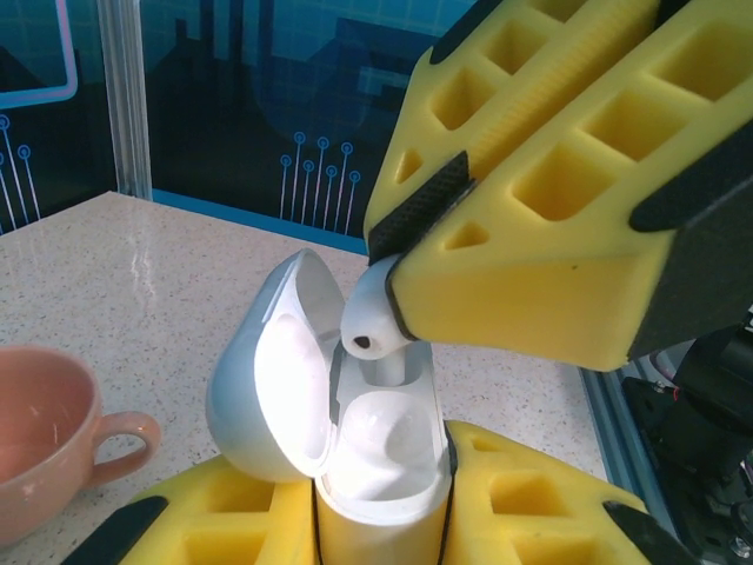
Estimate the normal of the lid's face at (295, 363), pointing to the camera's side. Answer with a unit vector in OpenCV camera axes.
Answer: x=0.88, y=-0.41, z=-0.23
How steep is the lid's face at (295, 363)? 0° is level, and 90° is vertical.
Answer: 52°
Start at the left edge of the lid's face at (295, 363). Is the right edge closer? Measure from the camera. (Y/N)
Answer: N
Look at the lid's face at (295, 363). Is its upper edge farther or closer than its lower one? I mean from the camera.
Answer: farther
